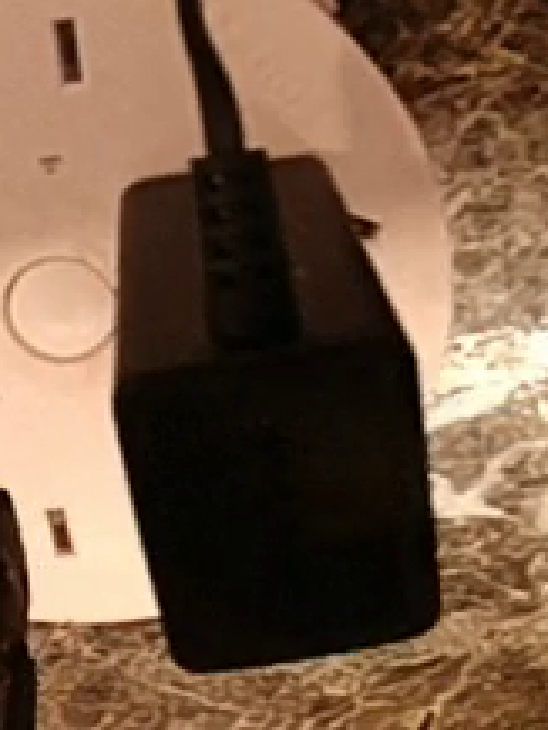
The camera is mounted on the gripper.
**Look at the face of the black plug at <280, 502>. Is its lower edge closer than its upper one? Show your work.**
Normal (right, down, forward): (0.10, 0.45, -0.89)
Result: no

